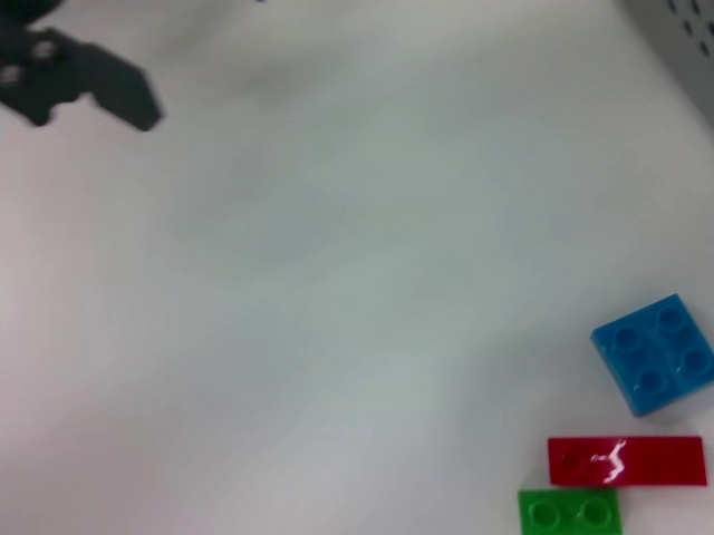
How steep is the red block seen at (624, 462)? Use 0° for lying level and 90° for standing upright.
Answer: 3°
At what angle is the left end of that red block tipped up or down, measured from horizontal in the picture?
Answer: 0°
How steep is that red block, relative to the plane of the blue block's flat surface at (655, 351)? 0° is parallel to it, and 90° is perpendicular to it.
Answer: 2°
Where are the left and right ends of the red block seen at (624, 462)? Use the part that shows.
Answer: (548, 462) and (705, 461)
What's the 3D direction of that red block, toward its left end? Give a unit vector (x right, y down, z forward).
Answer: x=-0.97, y=0.08, z=0.24
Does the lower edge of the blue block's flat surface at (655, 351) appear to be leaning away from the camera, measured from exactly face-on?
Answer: No
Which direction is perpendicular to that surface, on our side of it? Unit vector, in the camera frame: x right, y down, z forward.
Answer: x=-0.23, y=-0.32, z=-0.92
